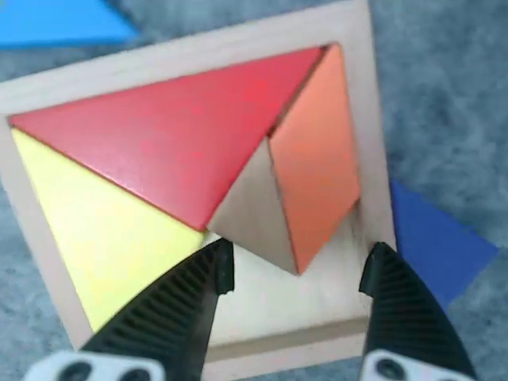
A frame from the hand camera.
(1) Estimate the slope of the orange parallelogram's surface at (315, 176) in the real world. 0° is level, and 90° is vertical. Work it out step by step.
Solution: Normal (right, down, forward): [0.02, 0.23, -0.97]
Up: [-0.01, 0.27, -0.96]
Result: 3 deg.
